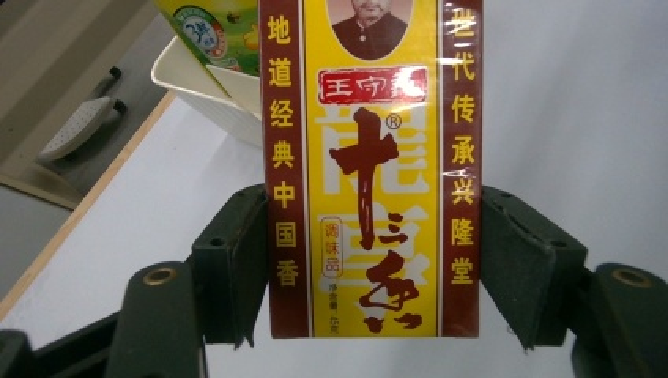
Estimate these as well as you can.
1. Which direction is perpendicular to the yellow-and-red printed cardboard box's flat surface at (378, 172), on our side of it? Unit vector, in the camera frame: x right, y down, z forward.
x=-0.05, y=0.08, z=-1.00
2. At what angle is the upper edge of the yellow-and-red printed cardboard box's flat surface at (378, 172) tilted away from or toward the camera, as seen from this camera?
2 deg toward
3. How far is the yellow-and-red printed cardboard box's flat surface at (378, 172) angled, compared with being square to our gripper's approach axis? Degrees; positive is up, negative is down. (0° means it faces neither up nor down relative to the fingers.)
13
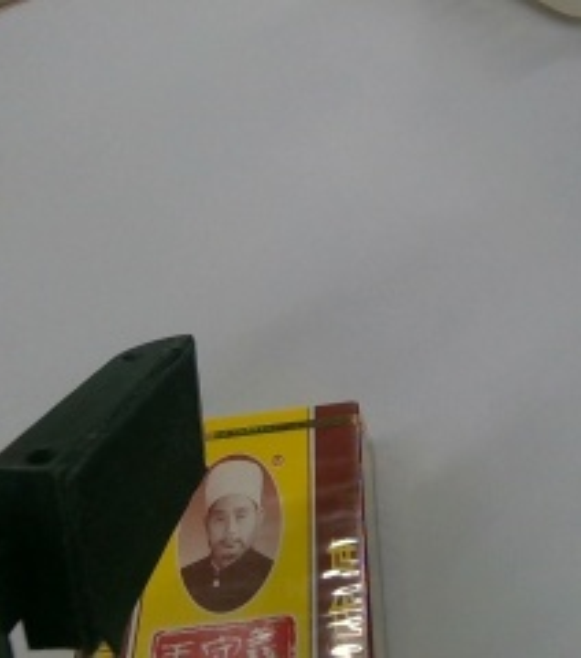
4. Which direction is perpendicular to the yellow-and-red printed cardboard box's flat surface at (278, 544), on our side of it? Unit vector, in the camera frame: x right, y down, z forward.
x=-0.24, y=-0.57, z=-0.78
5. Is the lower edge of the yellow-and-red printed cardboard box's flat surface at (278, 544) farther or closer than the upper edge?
closer
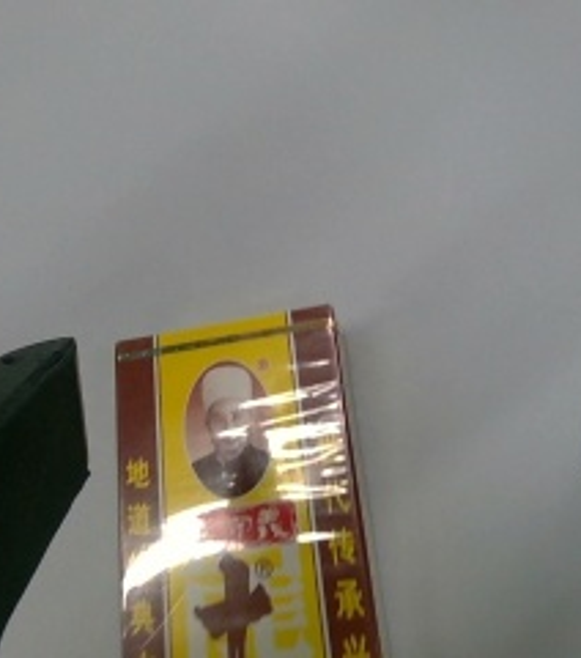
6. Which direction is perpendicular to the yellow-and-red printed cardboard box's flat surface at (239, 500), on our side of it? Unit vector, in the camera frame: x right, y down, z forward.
x=-0.20, y=-0.29, z=-0.94
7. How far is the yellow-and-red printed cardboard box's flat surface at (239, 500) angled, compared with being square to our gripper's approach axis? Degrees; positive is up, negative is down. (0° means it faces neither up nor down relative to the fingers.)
35
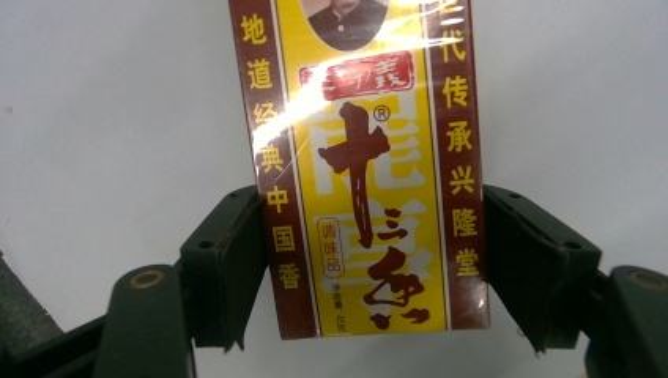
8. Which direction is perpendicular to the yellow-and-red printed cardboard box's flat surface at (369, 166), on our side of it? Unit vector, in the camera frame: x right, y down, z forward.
x=-0.09, y=0.19, z=-0.98
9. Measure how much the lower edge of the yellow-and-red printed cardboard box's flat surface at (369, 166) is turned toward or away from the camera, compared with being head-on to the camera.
7 deg away
